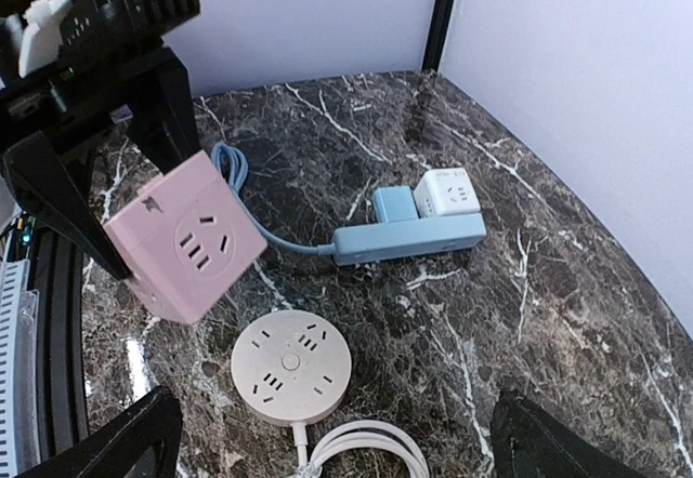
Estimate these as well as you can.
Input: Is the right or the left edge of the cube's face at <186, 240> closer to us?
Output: The left edge
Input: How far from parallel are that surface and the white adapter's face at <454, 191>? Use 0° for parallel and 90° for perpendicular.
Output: 42 degrees
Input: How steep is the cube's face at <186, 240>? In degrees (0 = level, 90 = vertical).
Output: 49 degrees
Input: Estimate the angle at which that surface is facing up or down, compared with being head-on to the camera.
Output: 6 degrees up
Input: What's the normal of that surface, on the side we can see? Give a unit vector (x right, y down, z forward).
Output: (0.74, -0.10, -0.67)
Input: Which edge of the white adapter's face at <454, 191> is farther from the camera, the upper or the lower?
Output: The upper edge
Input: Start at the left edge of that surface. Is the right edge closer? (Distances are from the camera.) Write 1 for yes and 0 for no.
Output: 0
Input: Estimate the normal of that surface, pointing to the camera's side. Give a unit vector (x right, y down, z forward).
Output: (0.14, -0.39, -0.91)
